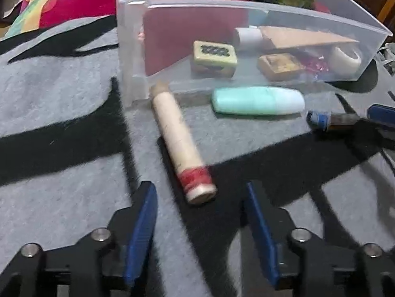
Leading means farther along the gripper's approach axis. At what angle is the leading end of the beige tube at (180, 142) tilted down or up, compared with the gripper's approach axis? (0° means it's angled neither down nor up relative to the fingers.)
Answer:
Up by 37°
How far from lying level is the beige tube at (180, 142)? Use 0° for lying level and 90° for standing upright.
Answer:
1°
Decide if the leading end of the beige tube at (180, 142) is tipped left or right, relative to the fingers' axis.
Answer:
Left
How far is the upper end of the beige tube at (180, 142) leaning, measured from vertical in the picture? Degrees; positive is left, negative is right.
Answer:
23
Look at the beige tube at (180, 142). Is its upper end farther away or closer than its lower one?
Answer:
Farther away
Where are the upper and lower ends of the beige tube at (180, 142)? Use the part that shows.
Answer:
(156, 83) and (205, 202)
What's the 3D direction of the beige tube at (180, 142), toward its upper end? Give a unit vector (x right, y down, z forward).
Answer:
[-0.36, -0.79, 0.50]
